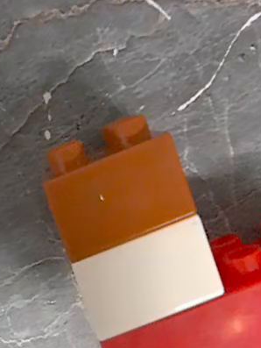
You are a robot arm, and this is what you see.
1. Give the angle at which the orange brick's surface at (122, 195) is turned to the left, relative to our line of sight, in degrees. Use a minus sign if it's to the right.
-7
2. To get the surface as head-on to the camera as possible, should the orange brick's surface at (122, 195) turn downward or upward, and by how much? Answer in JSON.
{"turn": "up", "degrees": 5}
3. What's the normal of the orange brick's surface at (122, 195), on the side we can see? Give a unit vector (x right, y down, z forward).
x=0.13, y=0.05, z=-0.99
